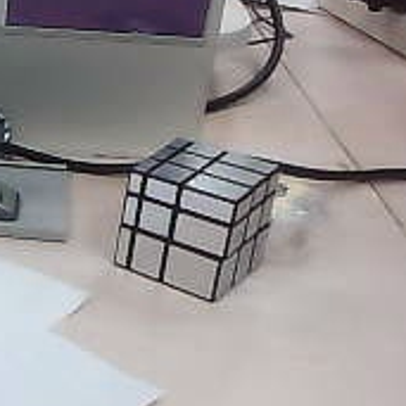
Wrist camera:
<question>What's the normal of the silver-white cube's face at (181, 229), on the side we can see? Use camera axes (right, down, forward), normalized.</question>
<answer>[-0.42, 0.29, -0.86]</answer>
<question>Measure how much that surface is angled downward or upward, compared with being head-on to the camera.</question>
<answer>20 degrees downward</answer>
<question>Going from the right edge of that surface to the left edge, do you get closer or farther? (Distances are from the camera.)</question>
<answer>farther</answer>
